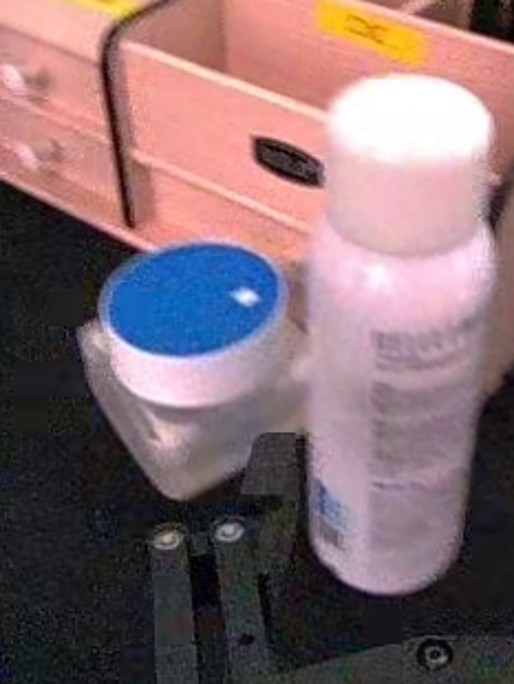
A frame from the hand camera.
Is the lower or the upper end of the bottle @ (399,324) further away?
the lower end
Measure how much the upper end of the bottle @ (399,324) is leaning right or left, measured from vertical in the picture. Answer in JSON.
{"direction": "right", "degrees": 2}
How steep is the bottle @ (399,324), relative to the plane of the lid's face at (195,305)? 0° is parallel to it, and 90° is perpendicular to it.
86°
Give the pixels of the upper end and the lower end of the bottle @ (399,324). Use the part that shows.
(409,75) and (387,594)
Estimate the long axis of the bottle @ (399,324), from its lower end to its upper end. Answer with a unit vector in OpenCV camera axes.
x=-0.06, y=-0.77, z=-0.63
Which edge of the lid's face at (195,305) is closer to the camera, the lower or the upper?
the lower edge
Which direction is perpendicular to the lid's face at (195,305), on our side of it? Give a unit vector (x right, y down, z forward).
x=-0.07, y=-0.73, z=-0.68
